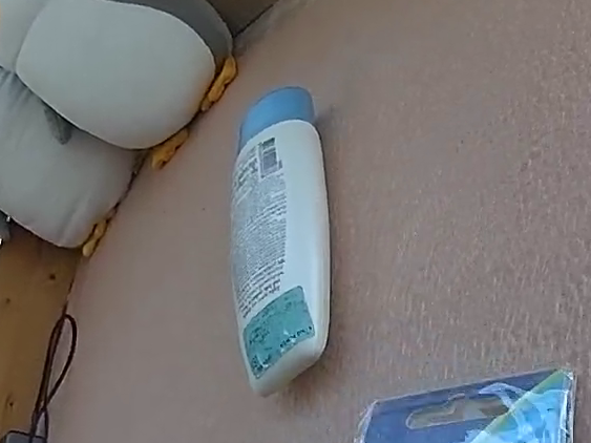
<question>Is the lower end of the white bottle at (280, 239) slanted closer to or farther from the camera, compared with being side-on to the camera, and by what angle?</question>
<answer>42° closer</answer>
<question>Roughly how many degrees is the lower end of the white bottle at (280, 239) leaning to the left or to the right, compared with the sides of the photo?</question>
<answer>4° right</answer>
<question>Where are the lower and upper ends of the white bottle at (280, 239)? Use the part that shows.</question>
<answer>(293, 391) and (274, 88)</answer>
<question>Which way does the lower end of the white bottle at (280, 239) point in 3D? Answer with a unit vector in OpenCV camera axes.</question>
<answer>x=0.08, y=0.75, z=-0.66</answer>
